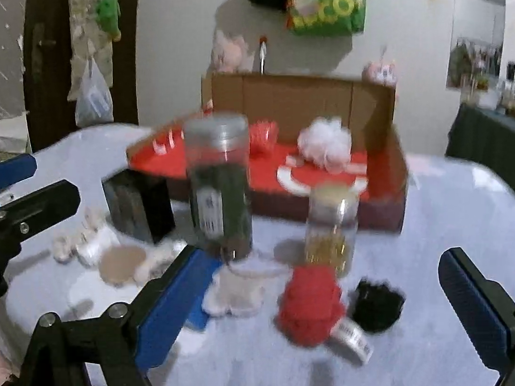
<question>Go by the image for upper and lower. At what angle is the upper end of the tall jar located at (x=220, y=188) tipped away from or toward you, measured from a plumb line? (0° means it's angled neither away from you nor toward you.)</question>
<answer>away by 4 degrees</answer>
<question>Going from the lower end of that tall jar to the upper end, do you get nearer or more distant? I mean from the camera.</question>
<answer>nearer</answer>
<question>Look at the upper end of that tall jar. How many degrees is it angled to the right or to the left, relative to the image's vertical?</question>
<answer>left by 4 degrees</answer>
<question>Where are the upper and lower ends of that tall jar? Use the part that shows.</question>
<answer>(x=217, y=114) and (x=227, y=261)</answer>
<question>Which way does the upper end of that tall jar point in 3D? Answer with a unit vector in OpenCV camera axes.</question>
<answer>x=-0.02, y=-0.91, z=-0.41</answer>
